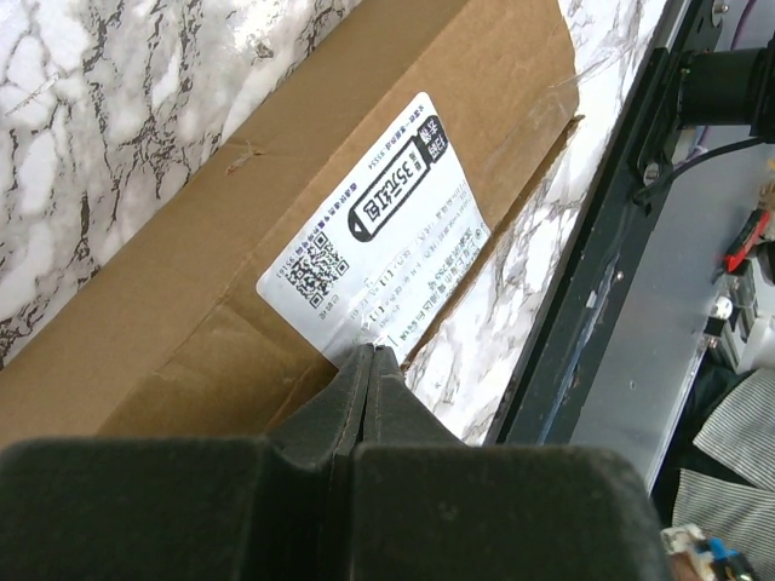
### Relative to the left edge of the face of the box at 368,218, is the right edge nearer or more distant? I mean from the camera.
More distant

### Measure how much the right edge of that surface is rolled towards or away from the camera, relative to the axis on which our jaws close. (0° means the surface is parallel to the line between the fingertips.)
41° away from the camera

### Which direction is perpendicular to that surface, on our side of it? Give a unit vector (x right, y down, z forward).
x=0.65, y=0.22, z=-0.73

